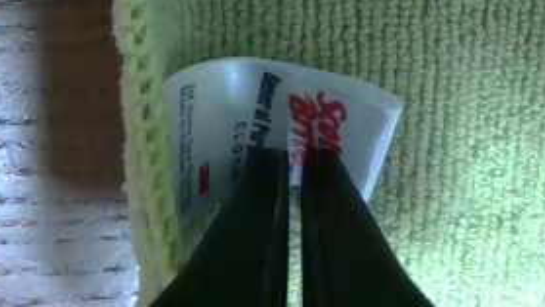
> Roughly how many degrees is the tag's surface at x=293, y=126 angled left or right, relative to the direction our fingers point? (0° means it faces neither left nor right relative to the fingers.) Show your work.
Normal (right, down, forward): [0.02, 0.45, -0.89]
Fingers: [0.03, -0.69, 0.73]
Result: right by 3°
